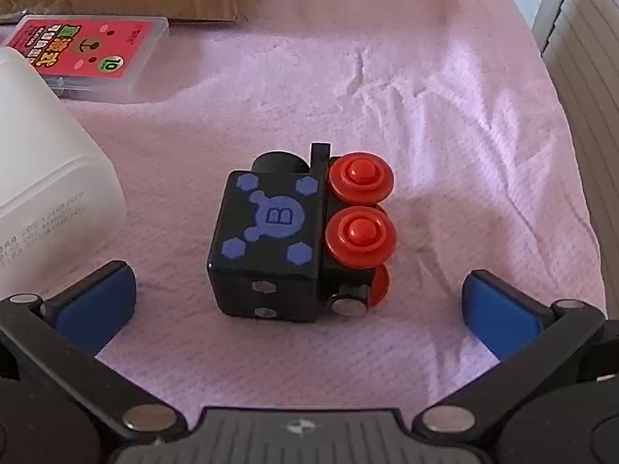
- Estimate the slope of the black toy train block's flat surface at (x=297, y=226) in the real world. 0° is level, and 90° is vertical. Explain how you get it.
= Normal (right, down, forward): [0.04, -0.57, -0.82]
Up: [0.03, -0.56, -0.83]
Result: 1°.
